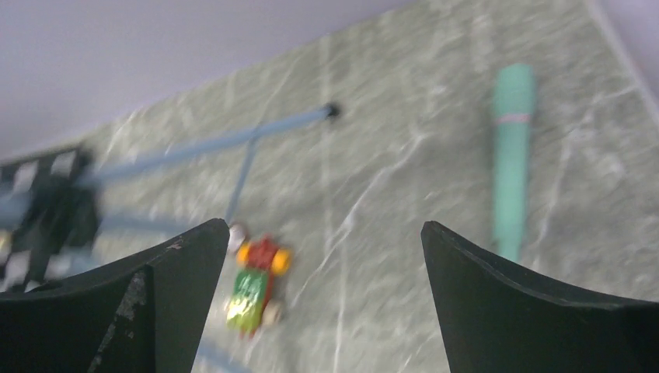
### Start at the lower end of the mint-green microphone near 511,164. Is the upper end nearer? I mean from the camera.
no

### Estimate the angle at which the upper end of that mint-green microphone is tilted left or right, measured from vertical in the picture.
right by 1°

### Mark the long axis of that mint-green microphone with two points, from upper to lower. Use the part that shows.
513,64 and 508,260

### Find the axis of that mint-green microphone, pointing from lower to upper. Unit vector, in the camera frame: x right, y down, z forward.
x=0.10, y=-0.99, z=0.12

